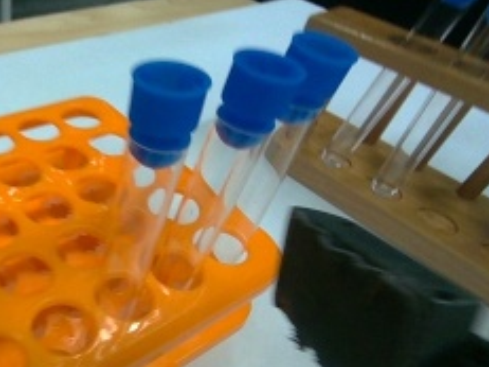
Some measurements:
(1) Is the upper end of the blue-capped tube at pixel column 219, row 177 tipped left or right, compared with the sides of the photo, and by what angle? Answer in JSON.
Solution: {"direction": "right", "degrees": 25}
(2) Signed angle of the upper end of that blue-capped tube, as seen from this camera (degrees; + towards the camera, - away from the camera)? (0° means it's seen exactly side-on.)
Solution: 43
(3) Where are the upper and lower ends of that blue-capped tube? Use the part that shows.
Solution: column 277, row 55 and column 167, row 286
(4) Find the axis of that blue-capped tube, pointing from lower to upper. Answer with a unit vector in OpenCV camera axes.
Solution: (0.35, -0.69, -0.64)
